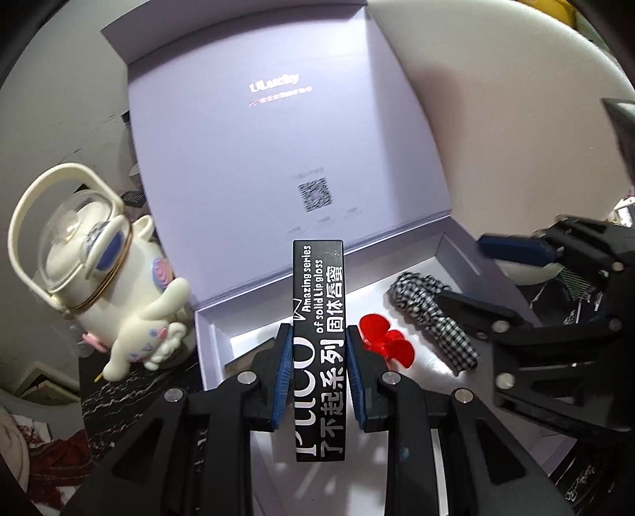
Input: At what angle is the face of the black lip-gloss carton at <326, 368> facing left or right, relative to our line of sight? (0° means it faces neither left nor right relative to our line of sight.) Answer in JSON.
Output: {"direction": "right", "degrees": 4}
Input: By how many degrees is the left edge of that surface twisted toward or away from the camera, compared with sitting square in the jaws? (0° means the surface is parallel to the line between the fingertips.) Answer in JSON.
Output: {"direction": "toward", "degrees": 1}
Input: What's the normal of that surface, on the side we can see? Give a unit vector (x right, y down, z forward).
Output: x=0.04, y=-0.40, z=-0.92
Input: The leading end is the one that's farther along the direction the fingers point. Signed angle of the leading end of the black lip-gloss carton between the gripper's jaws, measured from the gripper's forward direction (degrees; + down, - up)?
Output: -55
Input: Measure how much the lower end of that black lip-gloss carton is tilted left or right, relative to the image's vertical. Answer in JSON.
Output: {"direction": "right", "degrees": 1}
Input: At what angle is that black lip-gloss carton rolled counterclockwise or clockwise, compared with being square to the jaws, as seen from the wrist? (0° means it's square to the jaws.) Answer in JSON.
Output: {"direction": "counterclockwise", "degrees": 1}
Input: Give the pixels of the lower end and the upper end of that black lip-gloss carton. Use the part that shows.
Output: <321, 462> and <317, 239>
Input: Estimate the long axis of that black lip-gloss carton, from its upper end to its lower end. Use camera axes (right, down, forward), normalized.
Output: x=0.02, y=0.92, z=-0.38
